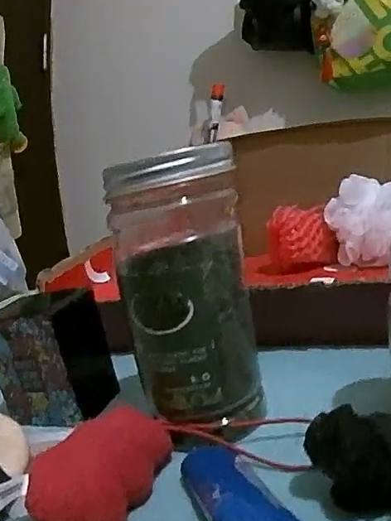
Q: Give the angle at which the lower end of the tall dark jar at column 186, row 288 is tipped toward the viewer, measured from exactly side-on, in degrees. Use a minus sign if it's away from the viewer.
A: -12
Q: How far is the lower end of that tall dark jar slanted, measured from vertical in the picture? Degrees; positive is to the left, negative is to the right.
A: -7
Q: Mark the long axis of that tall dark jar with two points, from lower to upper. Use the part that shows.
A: column 208, row 428 and column 176, row 148
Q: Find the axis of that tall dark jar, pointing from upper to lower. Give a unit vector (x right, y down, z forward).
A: [0.12, 0.98, 0.15]
